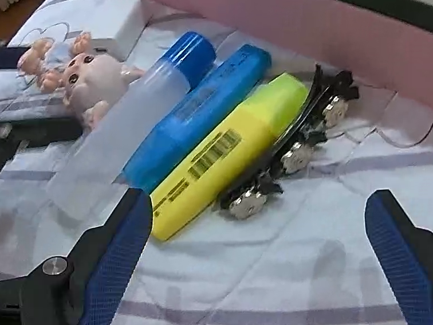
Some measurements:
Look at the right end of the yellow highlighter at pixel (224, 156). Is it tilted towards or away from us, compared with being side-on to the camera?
Away from us.
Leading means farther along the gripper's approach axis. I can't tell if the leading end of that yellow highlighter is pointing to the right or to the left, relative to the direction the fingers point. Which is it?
To the right.
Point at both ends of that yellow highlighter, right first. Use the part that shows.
(300, 80) and (148, 231)
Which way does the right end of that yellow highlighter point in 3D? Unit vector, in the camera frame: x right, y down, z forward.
(0.71, -0.70, 0.11)
